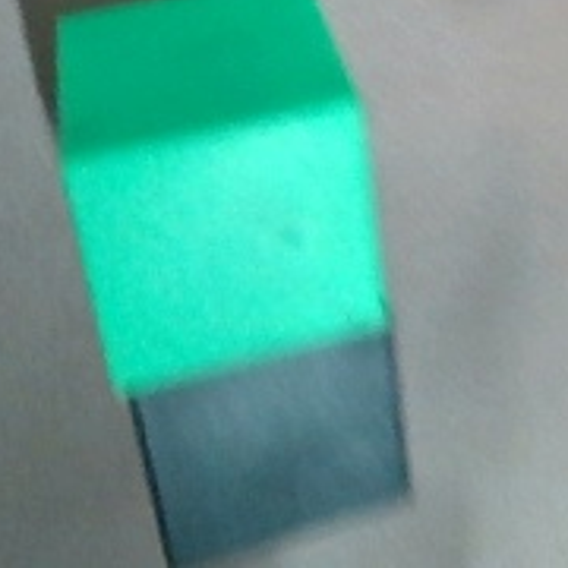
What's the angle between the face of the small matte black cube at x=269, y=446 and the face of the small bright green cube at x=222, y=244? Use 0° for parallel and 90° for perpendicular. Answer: 3 degrees
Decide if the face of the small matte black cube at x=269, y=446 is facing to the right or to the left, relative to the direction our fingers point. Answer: Right
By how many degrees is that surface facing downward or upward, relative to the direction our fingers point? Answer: 14 degrees down
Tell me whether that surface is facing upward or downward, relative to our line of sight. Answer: Down
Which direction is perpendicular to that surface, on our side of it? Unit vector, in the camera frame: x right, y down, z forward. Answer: x=0.22, y=0.62, z=-0.76
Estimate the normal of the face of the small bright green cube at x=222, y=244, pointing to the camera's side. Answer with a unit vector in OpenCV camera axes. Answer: x=0.19, y=0.58, z=-0.79
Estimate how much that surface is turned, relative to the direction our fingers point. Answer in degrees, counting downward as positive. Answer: 11
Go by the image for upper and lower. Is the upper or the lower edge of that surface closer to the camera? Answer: Upper
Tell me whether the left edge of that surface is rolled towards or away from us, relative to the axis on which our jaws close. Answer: Towards
